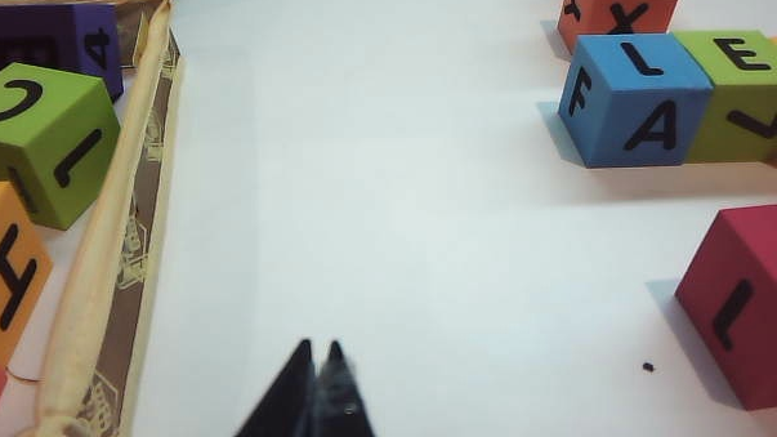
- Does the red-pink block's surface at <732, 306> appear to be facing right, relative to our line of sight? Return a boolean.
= false
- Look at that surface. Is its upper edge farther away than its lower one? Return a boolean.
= false
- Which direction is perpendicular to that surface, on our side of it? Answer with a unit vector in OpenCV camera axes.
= x=-0.99, y=0.09, z=-0.10
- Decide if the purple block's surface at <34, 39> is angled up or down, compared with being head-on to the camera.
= down
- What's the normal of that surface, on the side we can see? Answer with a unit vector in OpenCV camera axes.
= x=0.11, y=0.41, z=-0.91
